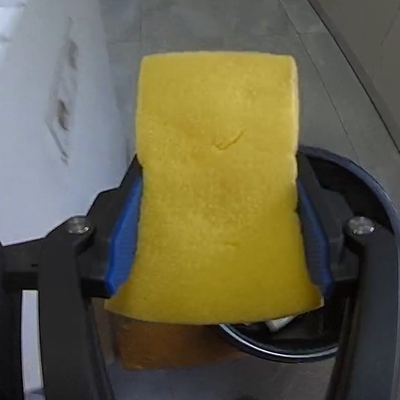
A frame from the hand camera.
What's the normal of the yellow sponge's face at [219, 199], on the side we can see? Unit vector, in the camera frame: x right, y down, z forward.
(-0.06, -0.11, -0.99)
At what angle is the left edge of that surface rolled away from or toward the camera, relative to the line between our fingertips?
Away by 1°.
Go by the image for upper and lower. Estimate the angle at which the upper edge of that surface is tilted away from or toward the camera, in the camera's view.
Away by 6°.
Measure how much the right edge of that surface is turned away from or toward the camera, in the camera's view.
0°.
